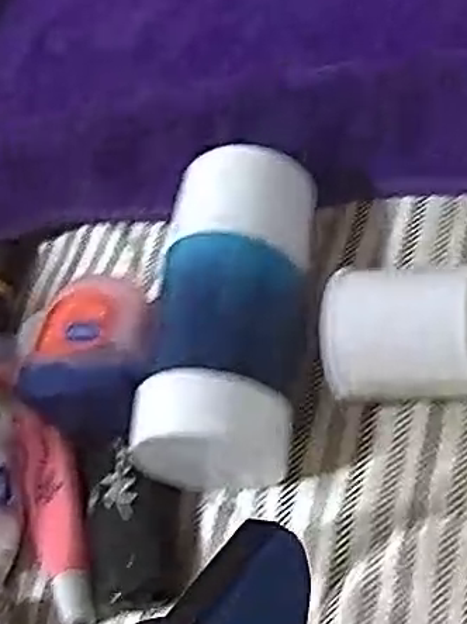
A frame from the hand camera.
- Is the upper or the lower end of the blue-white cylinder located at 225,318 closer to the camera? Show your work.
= Ends: lower 206,491; upper 257,146
Axis, upper to lower (right, down, forward): (-0.14, 0.88, -0.45)
Result: the lower end
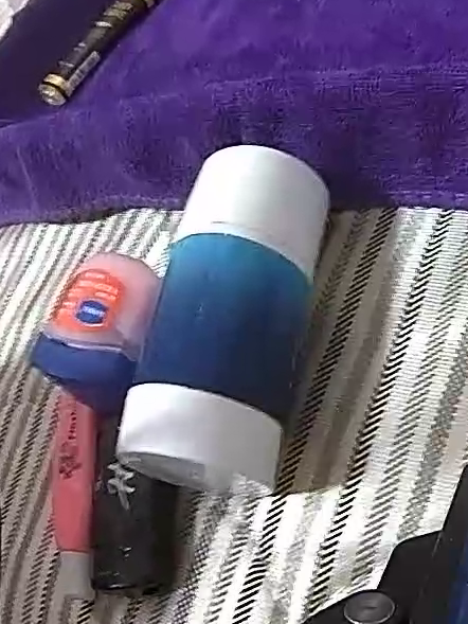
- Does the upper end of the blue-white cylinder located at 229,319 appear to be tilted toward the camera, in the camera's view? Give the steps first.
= Ends: upper 280,151; lower 195,489
Axis, lower to upper (right, down, forward): (0.24, -0.90, 0.36)
Result: no
